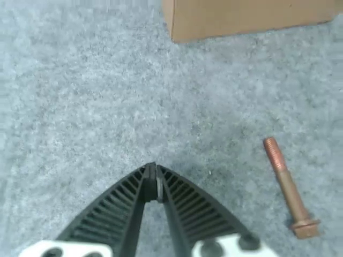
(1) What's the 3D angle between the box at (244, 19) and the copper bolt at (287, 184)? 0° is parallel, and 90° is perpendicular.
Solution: 85 deg
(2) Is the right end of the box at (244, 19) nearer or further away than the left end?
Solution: further away
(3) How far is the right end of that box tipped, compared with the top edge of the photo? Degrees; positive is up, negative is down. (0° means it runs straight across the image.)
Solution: 4
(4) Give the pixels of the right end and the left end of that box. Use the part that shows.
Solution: (340, 14) and (163, 25)
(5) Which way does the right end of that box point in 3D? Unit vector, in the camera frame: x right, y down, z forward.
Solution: x=0.97, y=-0.16, z=0.21
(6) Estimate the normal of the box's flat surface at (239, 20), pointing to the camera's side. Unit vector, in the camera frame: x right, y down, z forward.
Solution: x=0.23, y=0.88, z=-0.41
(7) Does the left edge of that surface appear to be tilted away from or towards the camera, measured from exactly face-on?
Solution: towards
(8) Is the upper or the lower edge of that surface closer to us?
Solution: upper
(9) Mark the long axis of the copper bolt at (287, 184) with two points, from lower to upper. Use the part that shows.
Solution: (308, 237) and (268, 138)
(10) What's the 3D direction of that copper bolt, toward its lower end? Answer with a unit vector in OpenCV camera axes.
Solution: x=0.15, y=0.85, z=-0.51
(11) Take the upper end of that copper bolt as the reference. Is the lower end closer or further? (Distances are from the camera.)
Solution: closer
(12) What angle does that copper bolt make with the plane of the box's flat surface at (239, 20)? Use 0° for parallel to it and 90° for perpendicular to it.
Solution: 83 deg
